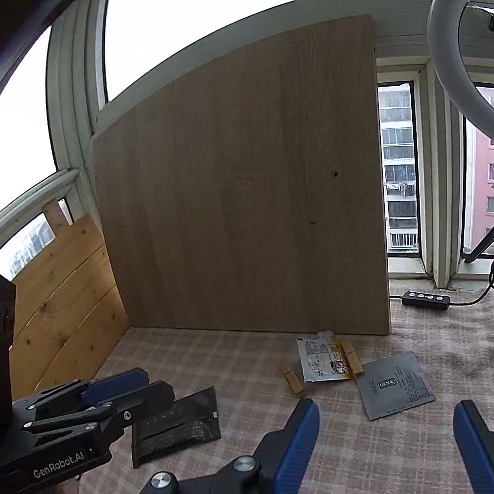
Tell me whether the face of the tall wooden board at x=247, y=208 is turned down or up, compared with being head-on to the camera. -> Down
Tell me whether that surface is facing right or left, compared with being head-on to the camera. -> Left
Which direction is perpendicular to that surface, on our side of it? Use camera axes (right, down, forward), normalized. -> (-0.52, 0.27, -0.81)
